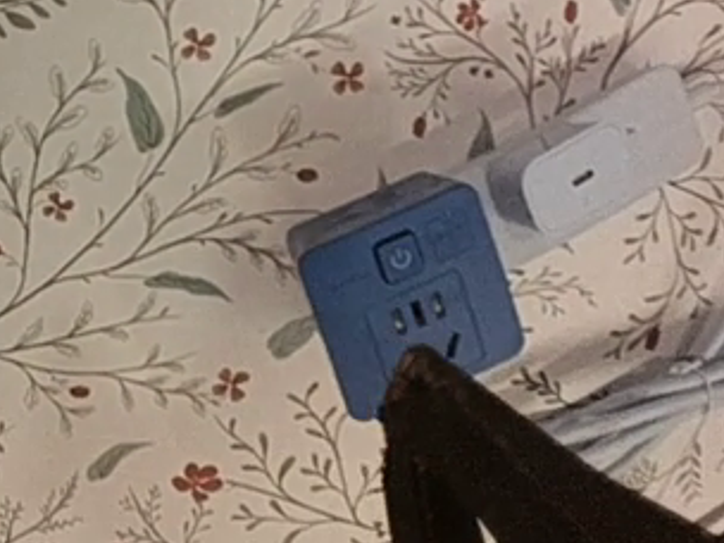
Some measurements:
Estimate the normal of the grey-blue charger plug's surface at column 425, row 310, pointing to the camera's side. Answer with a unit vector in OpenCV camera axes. (0.15, 0.17, -0.97)
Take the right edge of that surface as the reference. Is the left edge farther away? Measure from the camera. No.
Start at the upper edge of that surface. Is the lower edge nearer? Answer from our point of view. No.
